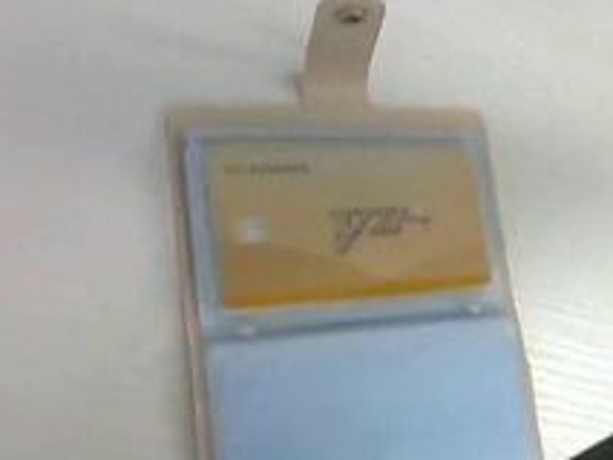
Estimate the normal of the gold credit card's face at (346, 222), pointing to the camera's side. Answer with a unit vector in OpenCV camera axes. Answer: [0.15, -0.40, -0.90]
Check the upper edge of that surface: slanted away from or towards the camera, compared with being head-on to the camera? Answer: Away
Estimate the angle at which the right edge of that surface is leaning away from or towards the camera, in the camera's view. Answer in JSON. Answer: {"direction": "away", "degrees": 11}
